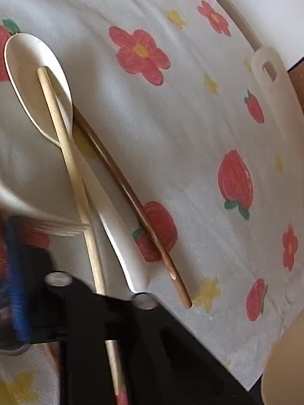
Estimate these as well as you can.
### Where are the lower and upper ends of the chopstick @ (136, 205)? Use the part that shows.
(189, 308) and (70, 107)

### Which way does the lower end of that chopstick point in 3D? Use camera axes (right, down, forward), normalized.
[0.52, 0.82, 0.22]

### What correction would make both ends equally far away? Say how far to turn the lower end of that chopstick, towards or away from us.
turn it 14 deg towards us

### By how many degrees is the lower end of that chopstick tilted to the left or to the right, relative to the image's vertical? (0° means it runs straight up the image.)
31 deg to the right

